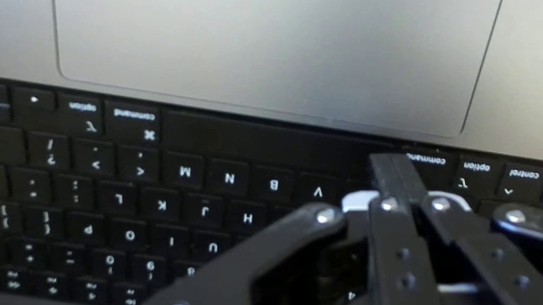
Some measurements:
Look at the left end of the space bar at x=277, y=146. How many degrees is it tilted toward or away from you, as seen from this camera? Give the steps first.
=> Ends: left x=161, y=127; right x=391, y=164
Axis, right to left (right, down, forward): [-0.99, -0.16, 0.05]
Result: 3 deg away
